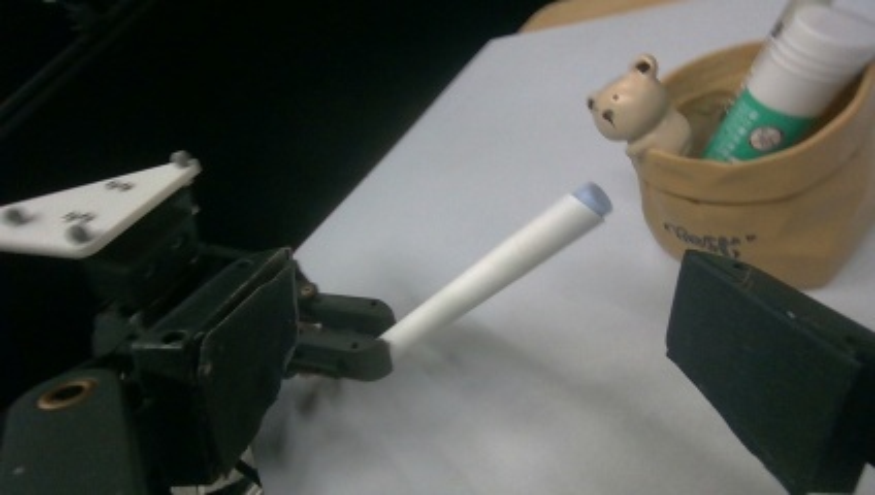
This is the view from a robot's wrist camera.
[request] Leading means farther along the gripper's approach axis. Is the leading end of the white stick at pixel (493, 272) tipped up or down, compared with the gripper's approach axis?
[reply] Down
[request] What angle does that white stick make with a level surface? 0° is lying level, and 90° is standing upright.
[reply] 19°
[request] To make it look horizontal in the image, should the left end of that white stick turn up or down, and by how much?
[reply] Turn it 36° up
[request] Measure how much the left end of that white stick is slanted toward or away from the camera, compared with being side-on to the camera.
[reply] 40° away from the camera
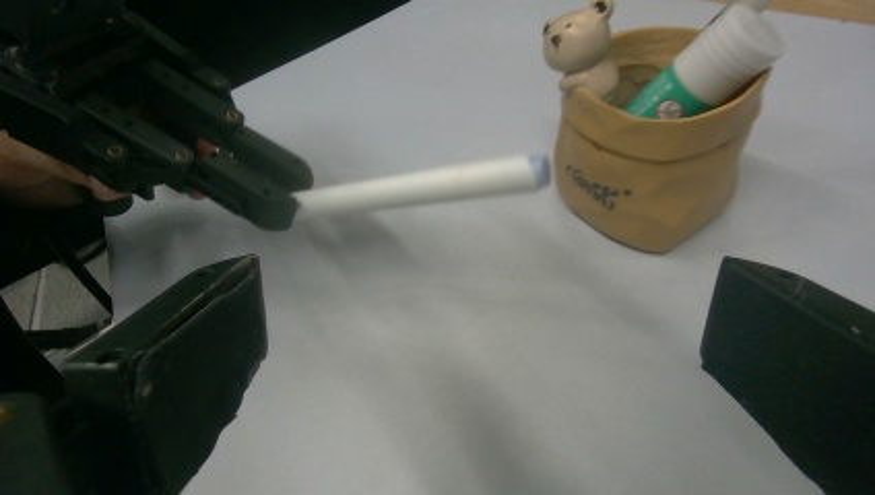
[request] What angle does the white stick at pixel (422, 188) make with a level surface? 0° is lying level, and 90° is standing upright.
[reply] 11°
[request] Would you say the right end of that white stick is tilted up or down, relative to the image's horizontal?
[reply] Up
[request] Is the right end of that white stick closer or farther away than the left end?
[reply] Closer
